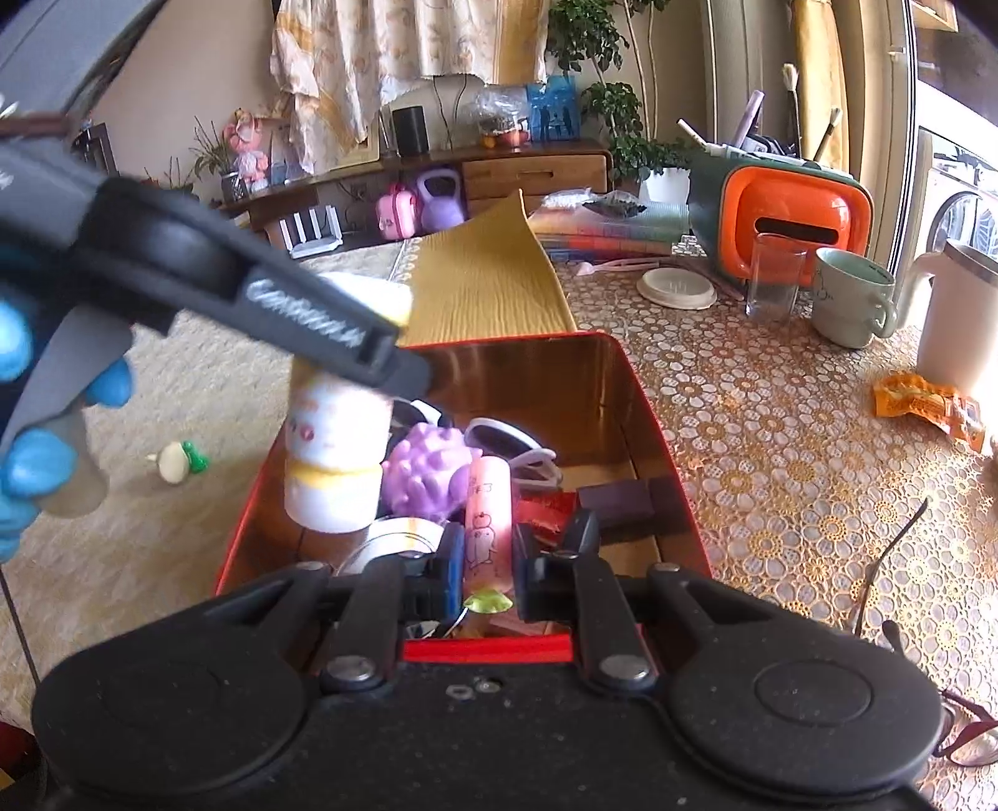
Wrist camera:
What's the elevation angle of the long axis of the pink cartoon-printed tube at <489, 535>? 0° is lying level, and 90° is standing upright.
4°
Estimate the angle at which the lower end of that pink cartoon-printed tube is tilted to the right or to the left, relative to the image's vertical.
to the left by 2°
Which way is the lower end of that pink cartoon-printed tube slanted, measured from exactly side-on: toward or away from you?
toward me
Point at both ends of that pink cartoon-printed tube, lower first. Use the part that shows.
<487, 613> and <491, 456>
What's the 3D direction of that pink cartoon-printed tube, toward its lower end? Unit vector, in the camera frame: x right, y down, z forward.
(-0.01, 0.68, -0.74)
